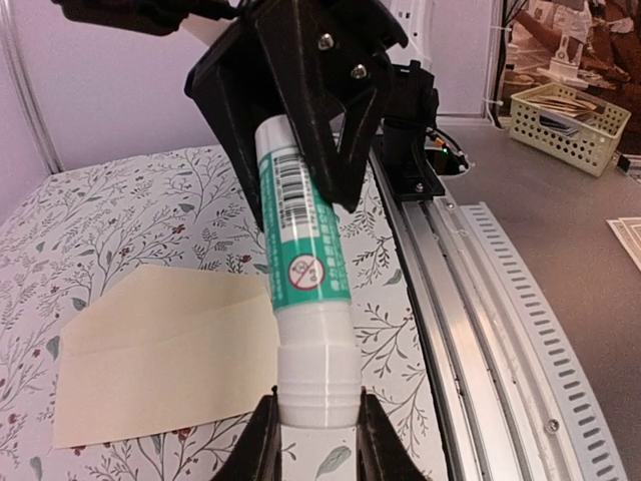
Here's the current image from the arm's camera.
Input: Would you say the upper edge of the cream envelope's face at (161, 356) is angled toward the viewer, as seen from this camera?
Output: Nope.
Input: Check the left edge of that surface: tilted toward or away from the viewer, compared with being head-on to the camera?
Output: Away.
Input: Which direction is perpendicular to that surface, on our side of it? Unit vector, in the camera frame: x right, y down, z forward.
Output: (-0.07, -0.77, -0.63)
